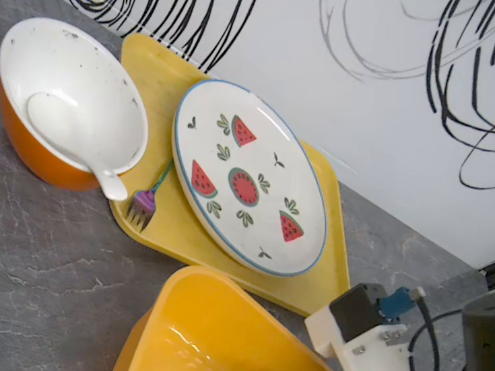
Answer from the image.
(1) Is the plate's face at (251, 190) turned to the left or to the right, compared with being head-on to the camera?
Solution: right
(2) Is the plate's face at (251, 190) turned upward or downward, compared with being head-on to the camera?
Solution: up
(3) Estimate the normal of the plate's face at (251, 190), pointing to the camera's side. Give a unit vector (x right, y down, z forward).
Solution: (0.67, -0.53, -0.52)
